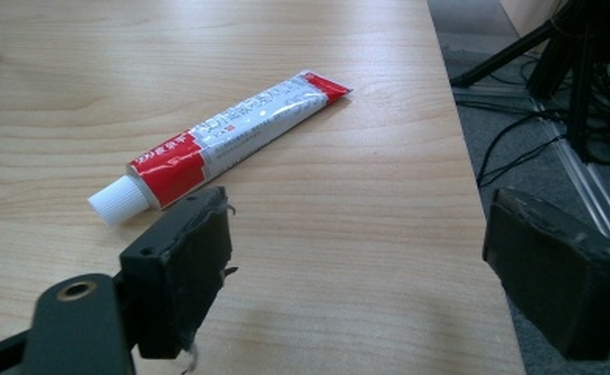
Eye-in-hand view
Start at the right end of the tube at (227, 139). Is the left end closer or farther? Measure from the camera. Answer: closer
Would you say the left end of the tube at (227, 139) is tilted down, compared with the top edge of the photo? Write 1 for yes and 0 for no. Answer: 1
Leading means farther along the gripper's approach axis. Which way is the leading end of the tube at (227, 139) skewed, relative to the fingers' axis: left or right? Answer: right
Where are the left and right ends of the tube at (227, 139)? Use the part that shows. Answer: (97, 214) and (340, 73)
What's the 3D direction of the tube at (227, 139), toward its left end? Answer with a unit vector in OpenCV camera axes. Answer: [-0.67, 0.54, -0.51]
